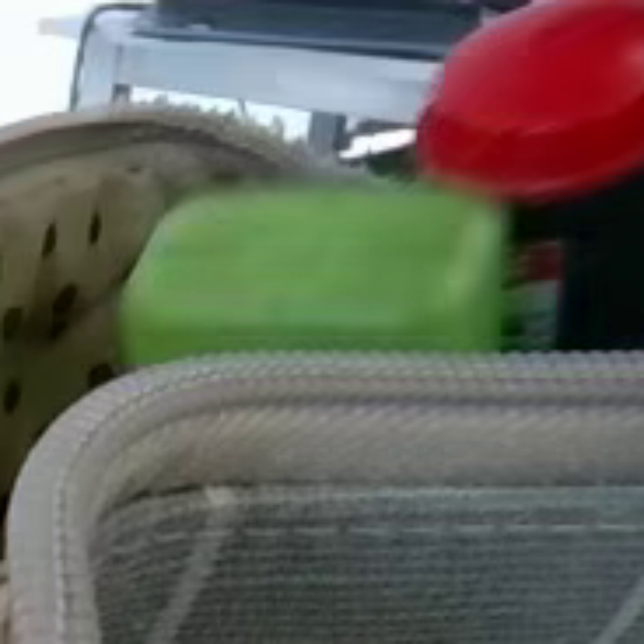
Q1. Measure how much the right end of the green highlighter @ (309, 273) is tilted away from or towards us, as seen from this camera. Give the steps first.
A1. Ends: right (515, 262); left (122, 282)
Axis, left to right (right, down, forward): x=0.99, y=0.03, z=0.15
Result: away by 8°

